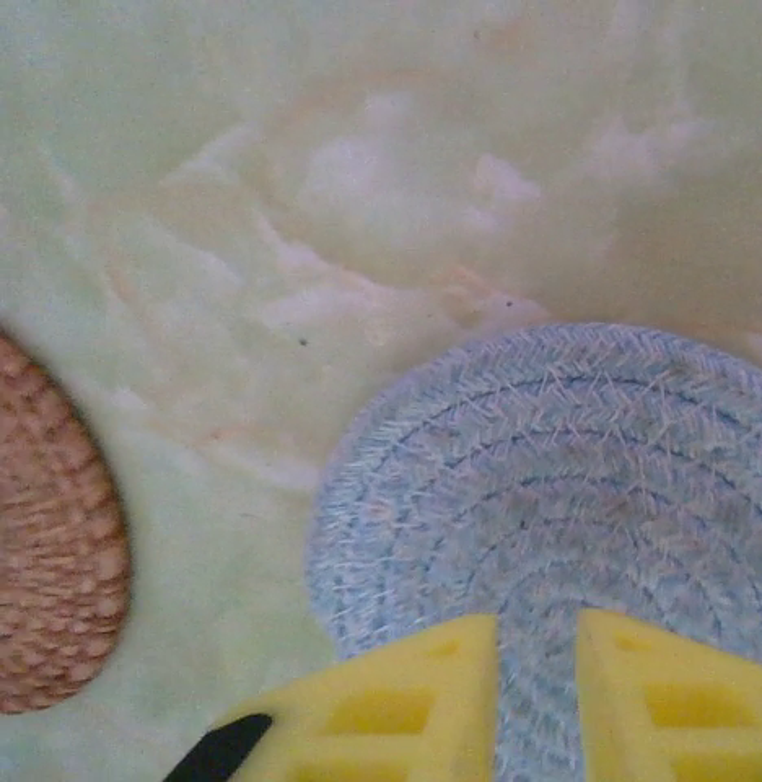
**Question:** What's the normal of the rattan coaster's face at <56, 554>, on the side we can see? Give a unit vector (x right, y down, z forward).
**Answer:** [-0.44, 0.25, -0.86]

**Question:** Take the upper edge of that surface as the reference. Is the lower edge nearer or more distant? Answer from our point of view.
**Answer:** More distant.

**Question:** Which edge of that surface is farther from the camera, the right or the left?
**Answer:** Left.

